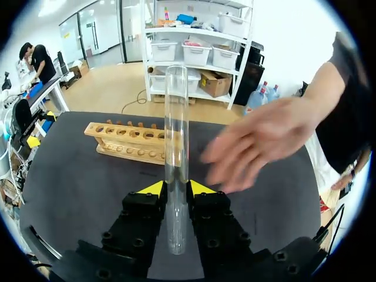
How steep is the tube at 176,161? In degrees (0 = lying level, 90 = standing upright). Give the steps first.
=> Ends: upper 176,65; lower 178,254
Axis, lower to upper (right, down, forward): x=-0.01, y=-0.99, z=0.11
Up: x=0.10, y=-0.59, z=-0.80
Result: 30°
